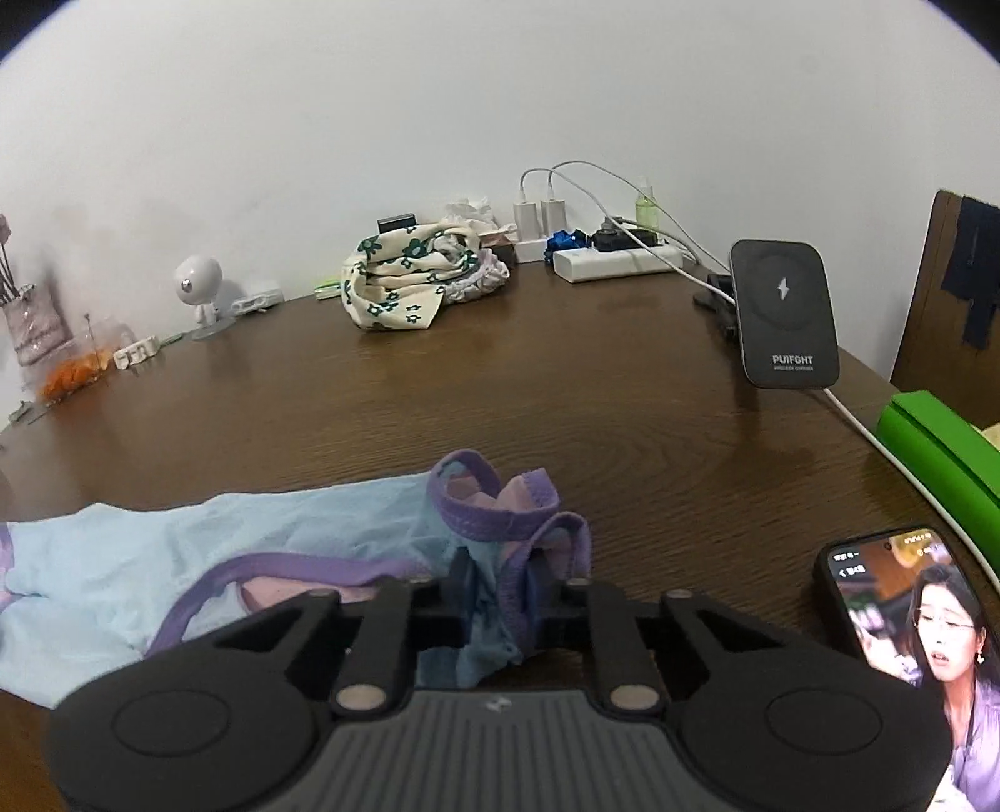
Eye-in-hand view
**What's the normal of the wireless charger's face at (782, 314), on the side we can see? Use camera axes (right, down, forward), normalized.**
x=-0.29, y=-0.12, z=-0.95

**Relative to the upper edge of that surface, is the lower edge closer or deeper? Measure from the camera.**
Closer

